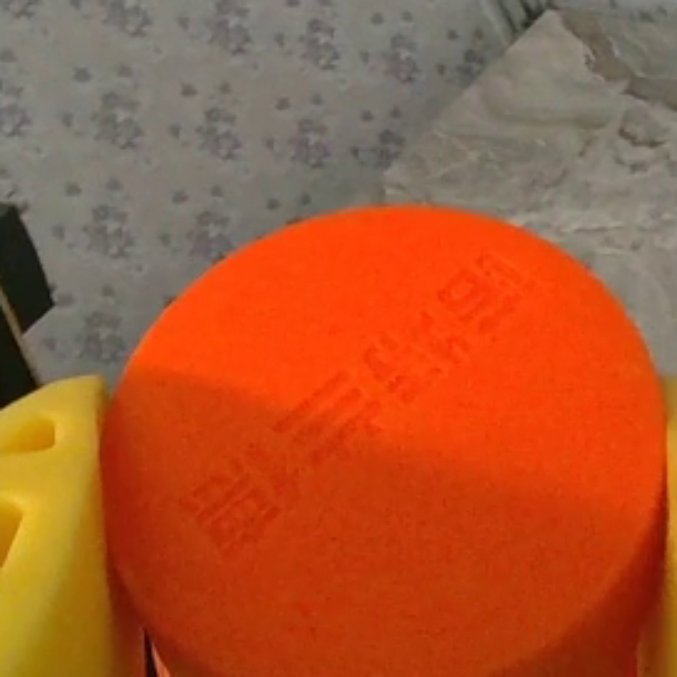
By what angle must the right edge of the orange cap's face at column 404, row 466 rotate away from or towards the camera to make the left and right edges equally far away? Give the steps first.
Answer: Normal (right, down, forward): [-0.10, -0.57, -0.82]
Result: Turn it 3° away from the camera
